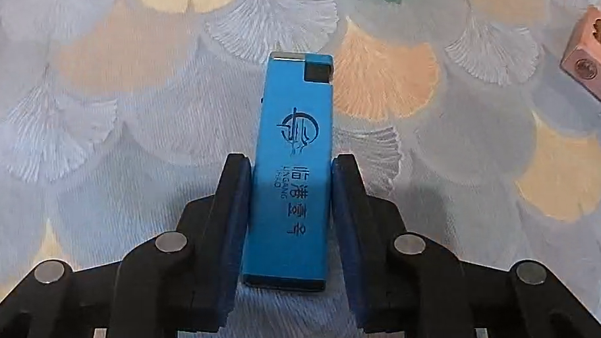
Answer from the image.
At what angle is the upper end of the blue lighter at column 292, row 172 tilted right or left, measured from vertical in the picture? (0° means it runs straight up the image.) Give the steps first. Ends: upper column 300, row 53; lower column 284, row 290
Result: 4 deg right
